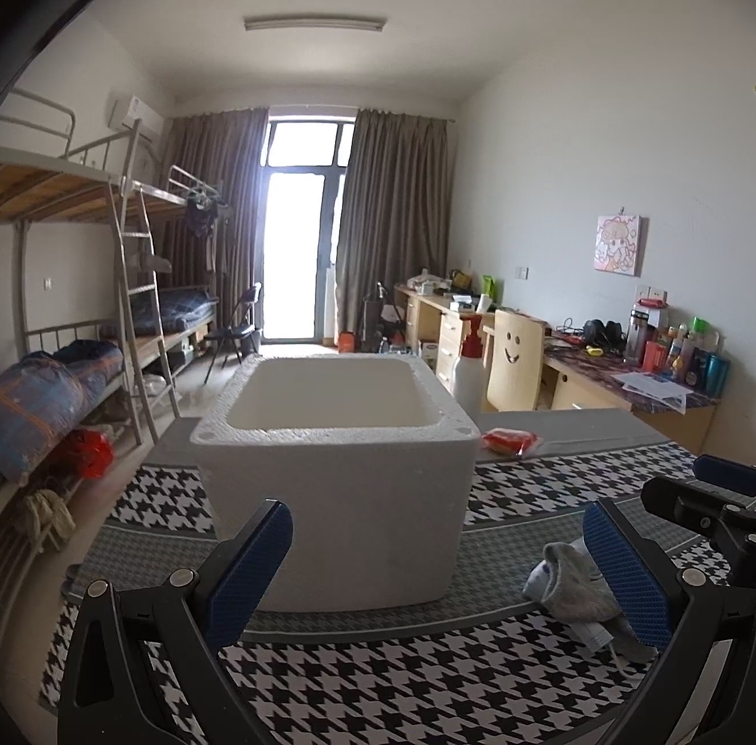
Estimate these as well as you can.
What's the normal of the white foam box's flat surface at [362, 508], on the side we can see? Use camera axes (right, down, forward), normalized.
(0.12, 0.32, -0.94)

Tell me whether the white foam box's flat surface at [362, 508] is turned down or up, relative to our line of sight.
down

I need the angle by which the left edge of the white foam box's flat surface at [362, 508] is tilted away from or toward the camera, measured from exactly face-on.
toward the camera by 8 degrees

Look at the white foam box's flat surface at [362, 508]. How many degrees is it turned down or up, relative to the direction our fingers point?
down by 9 degrees

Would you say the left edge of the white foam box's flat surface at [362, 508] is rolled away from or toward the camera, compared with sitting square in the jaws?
toward the camera

